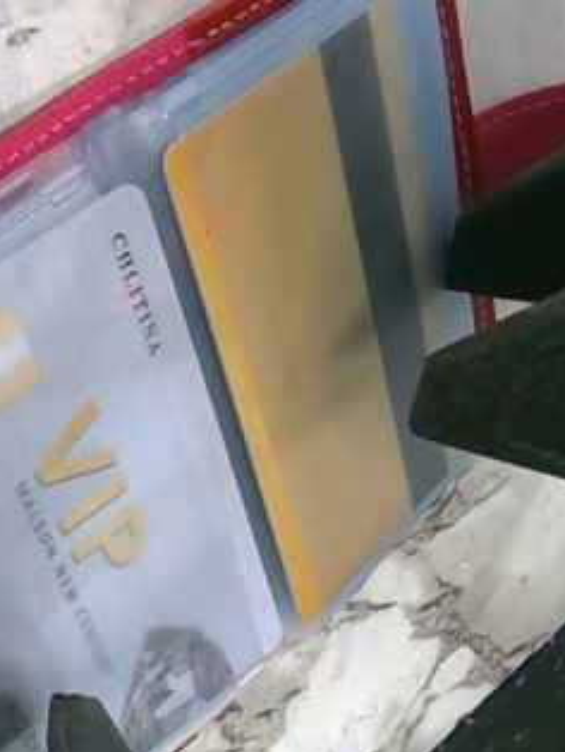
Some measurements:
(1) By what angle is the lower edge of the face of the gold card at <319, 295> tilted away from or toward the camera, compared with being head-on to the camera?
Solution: Away from the camera by 6 deg
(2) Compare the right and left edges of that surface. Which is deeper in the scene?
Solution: The right edge
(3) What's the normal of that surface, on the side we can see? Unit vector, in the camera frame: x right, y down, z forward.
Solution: (0.75, 0.12, -0.65)
